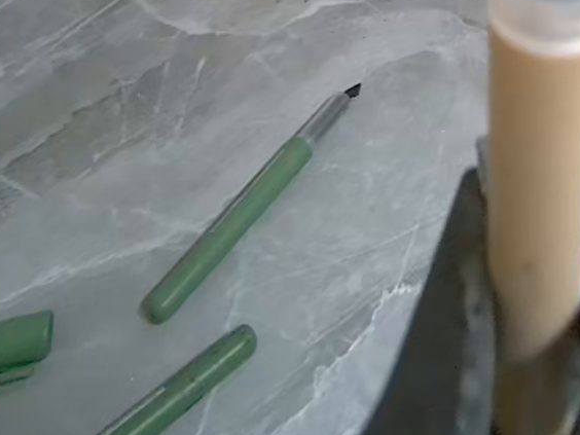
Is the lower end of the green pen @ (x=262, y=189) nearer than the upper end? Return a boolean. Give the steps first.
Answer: Ends: lower (x=147, y=320); upper (x=357, y=81)
Axis, upper to lower (right, down, forward): x=-0.60, y=0.66, z=-0.45
Result: true
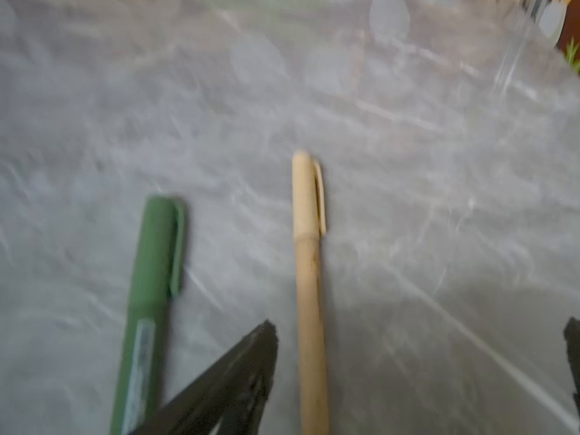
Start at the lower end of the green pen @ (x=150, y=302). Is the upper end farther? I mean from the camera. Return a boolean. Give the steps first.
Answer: Ends: upper (x=167, y=196); lower (x=129, y=433)
Axis, lower to upper (right, down, forward): x=-0.11, y=-0.83, z=0.54
Result: true
